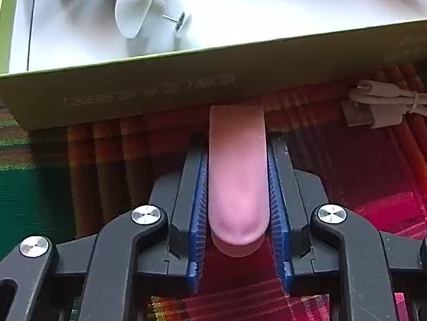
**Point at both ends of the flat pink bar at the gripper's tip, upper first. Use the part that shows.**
(235, 105) and (241, 257)

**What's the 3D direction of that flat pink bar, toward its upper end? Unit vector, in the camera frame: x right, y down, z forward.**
[0.00, -0.92, 0.39]

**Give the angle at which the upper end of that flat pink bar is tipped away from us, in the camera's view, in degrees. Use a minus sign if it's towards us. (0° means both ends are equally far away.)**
20

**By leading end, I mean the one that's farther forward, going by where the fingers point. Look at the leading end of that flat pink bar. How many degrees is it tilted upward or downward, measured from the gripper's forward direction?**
35 degrees up

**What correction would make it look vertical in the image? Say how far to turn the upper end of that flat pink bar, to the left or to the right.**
Turn it 2 degrees right

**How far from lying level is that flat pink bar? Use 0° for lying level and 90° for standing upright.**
2 degrees

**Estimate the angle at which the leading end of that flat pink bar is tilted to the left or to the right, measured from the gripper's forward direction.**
2 degrees left

